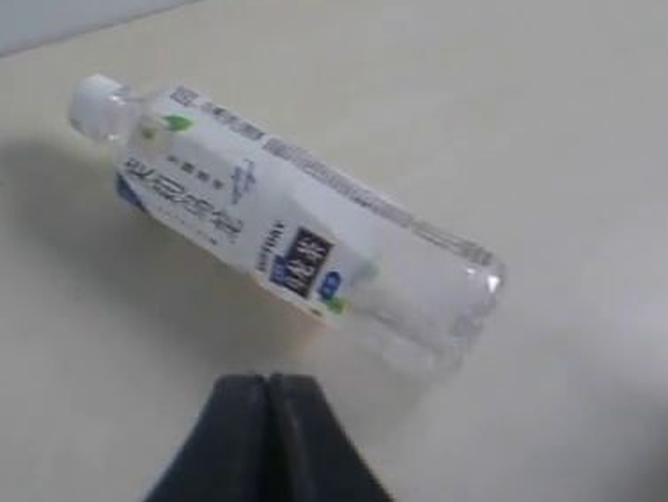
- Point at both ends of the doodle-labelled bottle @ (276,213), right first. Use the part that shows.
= (478,334) and (76,93)
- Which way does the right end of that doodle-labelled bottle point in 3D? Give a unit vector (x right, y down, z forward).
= x=0.85, y=0.51, z=-0.11
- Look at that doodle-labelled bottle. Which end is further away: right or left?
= the left end
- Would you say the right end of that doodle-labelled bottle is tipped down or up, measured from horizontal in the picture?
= down
